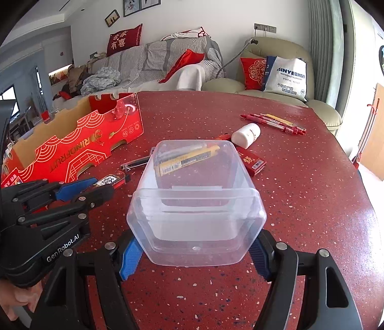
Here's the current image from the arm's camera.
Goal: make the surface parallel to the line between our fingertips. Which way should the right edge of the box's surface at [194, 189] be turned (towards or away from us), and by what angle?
turn it away from us by 2 degrees
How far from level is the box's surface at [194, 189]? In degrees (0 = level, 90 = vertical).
3 degrees
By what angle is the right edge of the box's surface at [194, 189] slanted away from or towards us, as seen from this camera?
towards by 3 degrees
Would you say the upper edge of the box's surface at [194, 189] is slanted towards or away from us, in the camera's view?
away
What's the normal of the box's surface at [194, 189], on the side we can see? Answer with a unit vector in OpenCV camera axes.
x=-0.05, y=-0.80, z=-0.60
